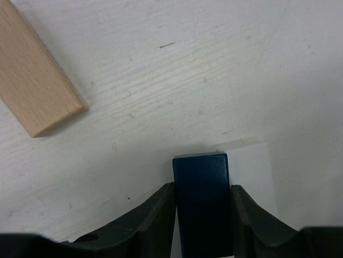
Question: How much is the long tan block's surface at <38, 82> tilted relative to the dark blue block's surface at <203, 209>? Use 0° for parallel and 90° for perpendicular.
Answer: 9°

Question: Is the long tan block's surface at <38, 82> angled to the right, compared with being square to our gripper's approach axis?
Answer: yes

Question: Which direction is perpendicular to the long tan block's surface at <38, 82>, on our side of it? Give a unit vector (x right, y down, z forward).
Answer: [0.09, -0.02, -1.00]

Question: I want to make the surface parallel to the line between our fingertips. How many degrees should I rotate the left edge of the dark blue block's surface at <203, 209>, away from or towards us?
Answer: turn it away from us by 5°

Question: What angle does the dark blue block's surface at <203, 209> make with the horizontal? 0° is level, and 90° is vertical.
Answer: 10°

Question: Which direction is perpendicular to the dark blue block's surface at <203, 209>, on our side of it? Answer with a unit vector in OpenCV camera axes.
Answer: [-0.07, -0.07, -1.00]

